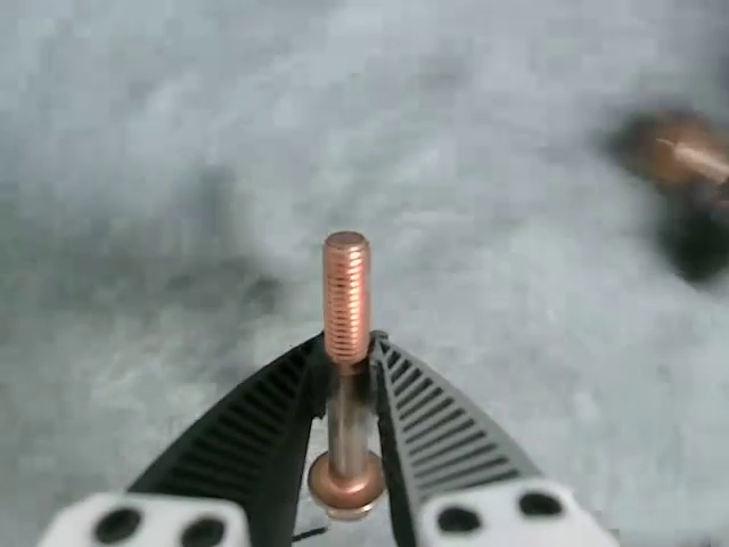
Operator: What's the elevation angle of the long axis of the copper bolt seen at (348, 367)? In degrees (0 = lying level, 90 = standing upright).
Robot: 10 degrees.
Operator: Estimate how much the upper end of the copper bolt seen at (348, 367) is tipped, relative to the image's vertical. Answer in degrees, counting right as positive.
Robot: -1
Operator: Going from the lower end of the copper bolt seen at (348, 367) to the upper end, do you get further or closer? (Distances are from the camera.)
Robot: Closer.
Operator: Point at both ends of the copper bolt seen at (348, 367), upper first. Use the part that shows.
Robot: (345, 231) and (352, 519)
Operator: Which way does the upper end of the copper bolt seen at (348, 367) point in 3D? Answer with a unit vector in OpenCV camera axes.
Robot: (-0.01, -0.95, -0.32)
